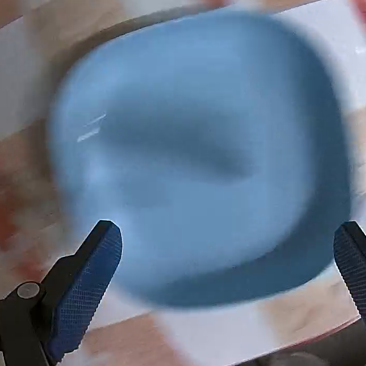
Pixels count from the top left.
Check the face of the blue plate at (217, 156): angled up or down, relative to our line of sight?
down
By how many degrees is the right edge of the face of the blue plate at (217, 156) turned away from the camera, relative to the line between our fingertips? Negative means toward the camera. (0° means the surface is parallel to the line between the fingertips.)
5
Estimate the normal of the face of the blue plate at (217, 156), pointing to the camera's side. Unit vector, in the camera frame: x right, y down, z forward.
x=-0.04, y=0.27, z=-0.96
